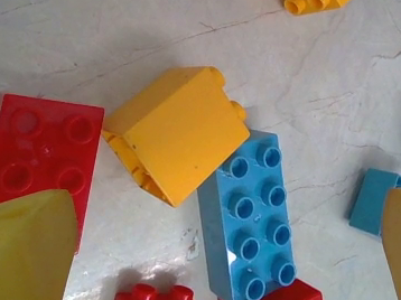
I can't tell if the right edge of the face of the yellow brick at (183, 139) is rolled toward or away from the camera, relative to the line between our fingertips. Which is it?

away

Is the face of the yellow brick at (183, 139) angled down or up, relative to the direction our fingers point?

up

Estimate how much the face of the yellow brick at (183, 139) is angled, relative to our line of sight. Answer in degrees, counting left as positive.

-26

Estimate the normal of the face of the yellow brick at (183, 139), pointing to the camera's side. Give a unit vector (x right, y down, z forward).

(0.47, 0.13, -0.87)

